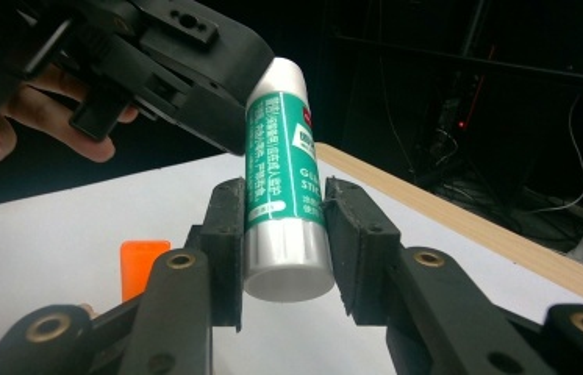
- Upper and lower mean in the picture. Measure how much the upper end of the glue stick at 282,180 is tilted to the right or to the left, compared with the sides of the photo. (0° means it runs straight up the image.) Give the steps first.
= Ends: upper 275,58; lower 289,301
Result: 3 degrees left
